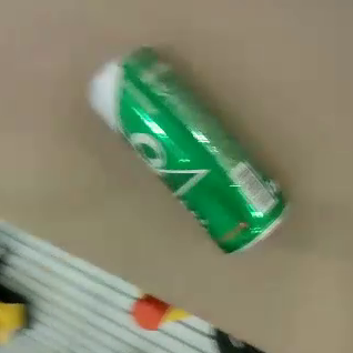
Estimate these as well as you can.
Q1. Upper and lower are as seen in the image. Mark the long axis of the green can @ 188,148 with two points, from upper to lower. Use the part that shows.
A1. 107,63 and 262,238

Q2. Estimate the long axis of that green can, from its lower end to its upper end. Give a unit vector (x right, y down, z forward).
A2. x=-0.66, y=-0.75, z=-0.01

